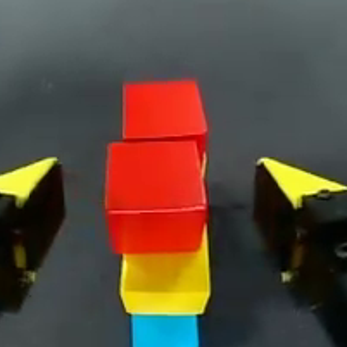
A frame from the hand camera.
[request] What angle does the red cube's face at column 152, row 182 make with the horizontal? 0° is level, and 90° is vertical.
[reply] 2°
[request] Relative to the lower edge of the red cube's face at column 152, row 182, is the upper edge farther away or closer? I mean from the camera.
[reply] farther away
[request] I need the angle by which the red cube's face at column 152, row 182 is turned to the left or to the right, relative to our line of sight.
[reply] to the left by 2°
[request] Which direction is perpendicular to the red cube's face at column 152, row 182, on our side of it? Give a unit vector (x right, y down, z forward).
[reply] (0.01, -0.63, -0.78)
